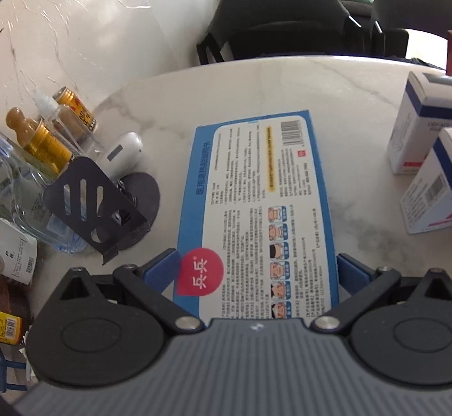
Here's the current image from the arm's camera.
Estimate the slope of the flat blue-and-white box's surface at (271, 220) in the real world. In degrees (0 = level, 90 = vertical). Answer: 1 degree
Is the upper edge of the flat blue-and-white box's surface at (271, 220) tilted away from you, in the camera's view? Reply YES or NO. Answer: YES
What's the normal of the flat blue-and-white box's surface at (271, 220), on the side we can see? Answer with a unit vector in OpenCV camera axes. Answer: x=-0.29, y=-0.43, z=-0.86
